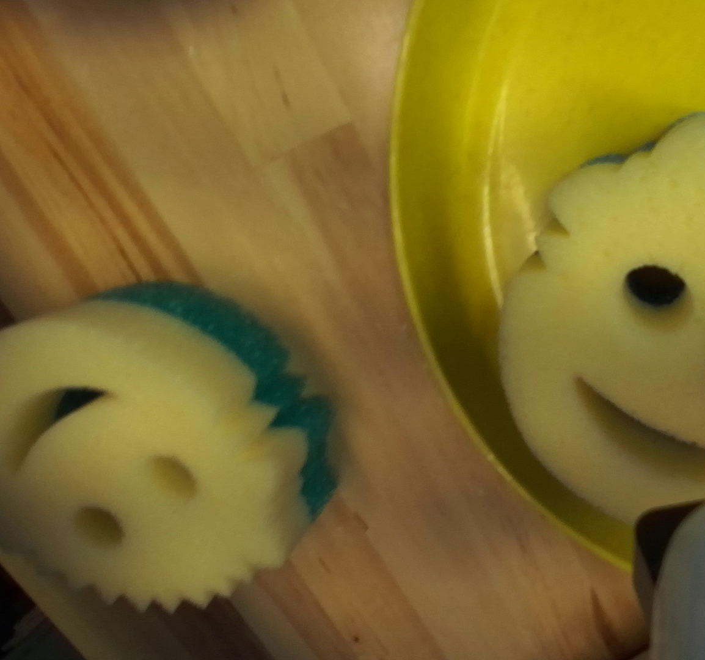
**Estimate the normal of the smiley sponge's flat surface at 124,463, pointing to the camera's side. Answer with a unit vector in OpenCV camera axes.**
x=-0.39, y=0.35, z=-0.85

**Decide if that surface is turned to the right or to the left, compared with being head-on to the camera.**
left

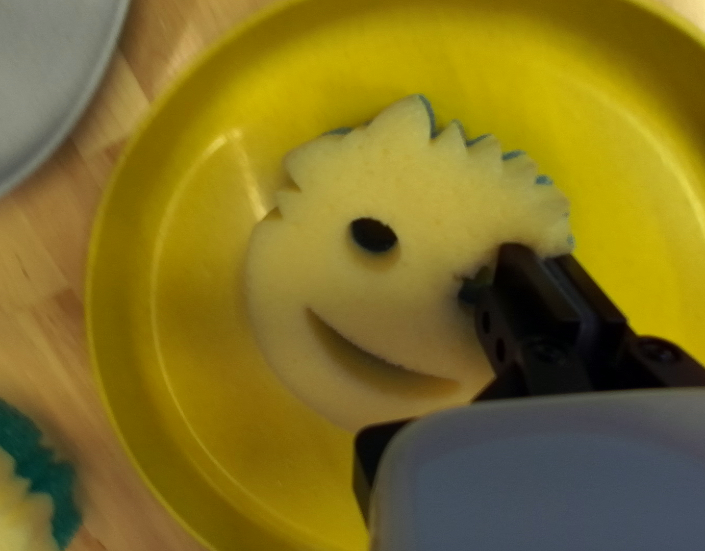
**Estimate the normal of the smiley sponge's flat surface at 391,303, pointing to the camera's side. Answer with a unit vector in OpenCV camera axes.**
x=-0.20, y=0.34, z=-0.92

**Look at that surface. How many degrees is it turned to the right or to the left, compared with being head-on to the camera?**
9° left

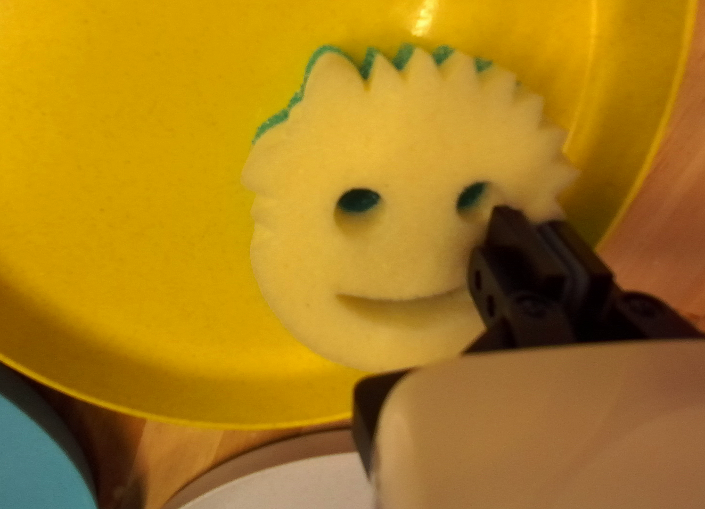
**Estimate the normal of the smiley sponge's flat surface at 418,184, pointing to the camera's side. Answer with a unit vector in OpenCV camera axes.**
x=0.17, y=0.44, z=-0.88

